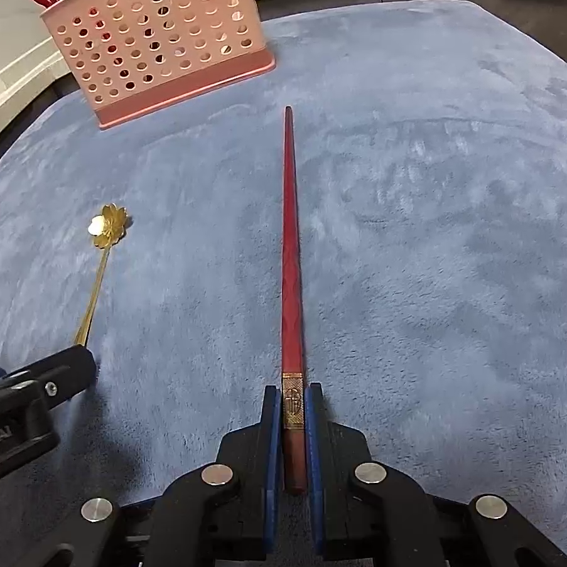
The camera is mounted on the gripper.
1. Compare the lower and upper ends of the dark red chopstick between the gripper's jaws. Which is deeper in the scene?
upper
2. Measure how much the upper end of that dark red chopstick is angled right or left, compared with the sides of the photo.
left by 1°
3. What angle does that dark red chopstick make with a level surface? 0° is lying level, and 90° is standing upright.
2°
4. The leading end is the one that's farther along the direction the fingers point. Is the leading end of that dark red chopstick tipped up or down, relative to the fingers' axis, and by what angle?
up by 38°
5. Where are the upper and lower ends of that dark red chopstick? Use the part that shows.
<288, 106> and <295, 493>
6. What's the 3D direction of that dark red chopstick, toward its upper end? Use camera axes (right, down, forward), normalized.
[0.00, -0.77, 0.64]
